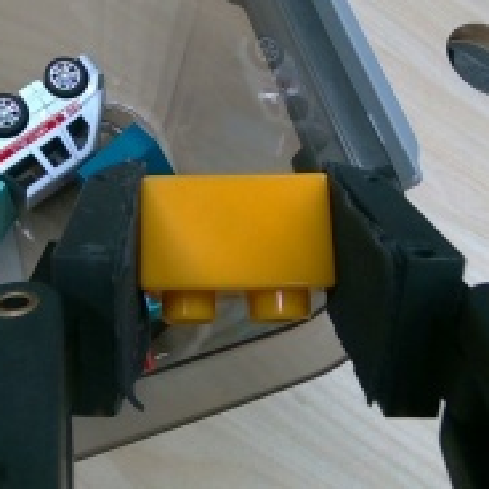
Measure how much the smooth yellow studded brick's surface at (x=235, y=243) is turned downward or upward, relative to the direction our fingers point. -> 33 degrees up
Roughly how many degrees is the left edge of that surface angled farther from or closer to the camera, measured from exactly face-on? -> 4 degrees closer
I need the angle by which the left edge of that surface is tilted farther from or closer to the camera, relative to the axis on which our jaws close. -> 1 degree farther
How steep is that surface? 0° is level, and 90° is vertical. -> 13 degrees
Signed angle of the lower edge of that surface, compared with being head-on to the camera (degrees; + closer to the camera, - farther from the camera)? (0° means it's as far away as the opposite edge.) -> 8
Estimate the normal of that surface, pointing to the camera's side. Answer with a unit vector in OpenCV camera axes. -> (0.09, -0.13, -0.99)
